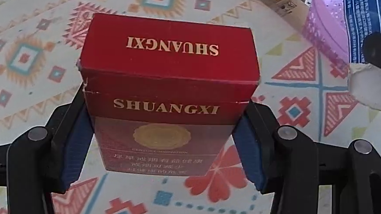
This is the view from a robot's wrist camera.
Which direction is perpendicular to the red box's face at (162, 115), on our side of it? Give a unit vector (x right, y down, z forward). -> [0.03, 0.85, -0.53]
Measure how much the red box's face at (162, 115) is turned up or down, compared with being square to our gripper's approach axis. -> Down by 22°
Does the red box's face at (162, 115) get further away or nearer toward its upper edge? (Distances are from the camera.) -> Nearer
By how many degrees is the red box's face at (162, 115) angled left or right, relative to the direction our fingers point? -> Left by 3°
